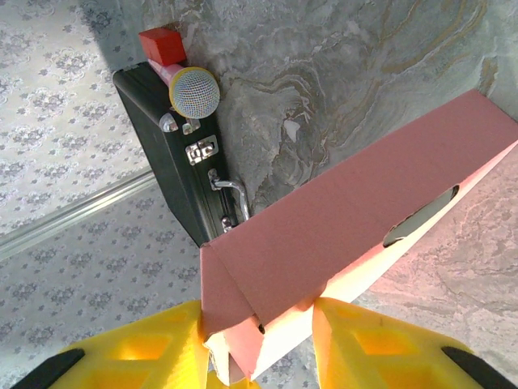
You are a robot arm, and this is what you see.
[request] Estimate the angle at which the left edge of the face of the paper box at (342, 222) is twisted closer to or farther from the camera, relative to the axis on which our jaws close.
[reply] Closer by 5°
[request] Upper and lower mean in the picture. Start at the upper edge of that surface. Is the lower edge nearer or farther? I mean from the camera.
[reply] Nearer
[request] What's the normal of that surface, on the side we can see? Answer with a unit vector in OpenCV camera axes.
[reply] (0.06, -0.51, -0.86)
